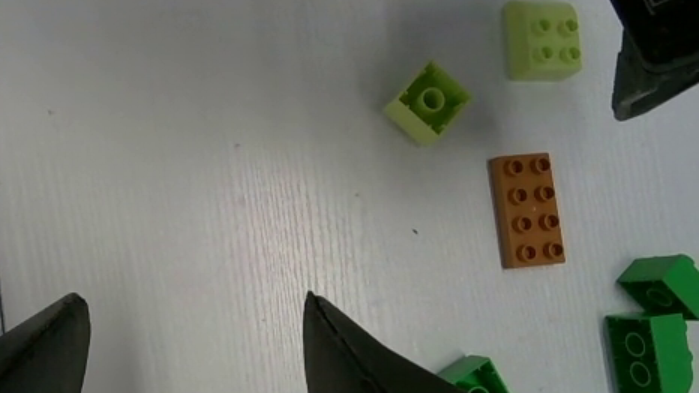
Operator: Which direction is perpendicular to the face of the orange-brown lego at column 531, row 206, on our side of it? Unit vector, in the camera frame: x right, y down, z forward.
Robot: (0.27, -0.17, -0.95)
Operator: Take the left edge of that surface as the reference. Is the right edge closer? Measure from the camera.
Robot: No
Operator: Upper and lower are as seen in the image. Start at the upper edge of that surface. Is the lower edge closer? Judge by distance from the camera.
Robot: Yes
